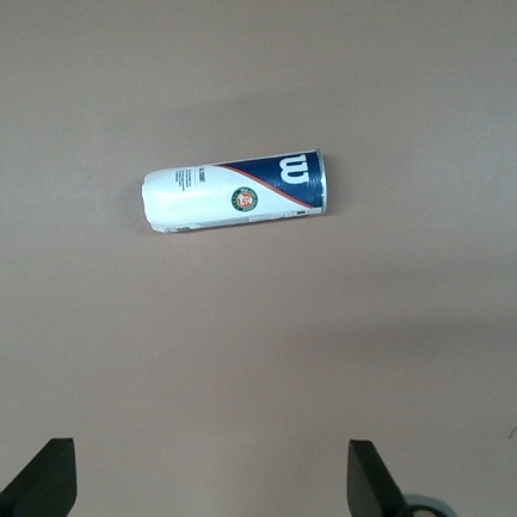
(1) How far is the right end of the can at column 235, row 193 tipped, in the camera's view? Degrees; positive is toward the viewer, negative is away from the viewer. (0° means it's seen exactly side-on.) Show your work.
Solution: Ends: right column 326, row 180; left column 144, row 207
Axis, left to right (right, down, forward): x=0.99, y=-0.13, z=-0.05
Result: 5
